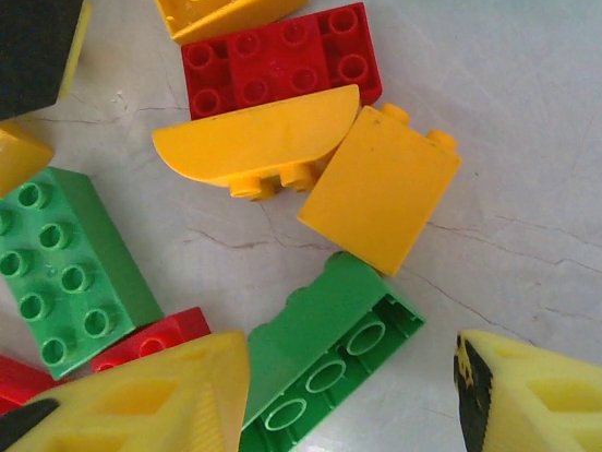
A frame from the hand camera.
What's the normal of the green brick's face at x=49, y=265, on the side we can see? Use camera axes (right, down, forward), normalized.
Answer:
[-0.17, -0.06, -0.98]
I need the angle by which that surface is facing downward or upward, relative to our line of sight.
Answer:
0°
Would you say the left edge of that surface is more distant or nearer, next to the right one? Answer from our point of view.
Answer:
more distant
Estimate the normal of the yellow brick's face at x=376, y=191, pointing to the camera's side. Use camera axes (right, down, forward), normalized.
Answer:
[-0.18, -0.06, -0.98]
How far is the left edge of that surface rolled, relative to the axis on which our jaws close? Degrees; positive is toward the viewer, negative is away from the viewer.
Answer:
-4
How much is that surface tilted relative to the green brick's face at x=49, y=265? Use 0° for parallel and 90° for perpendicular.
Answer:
1°
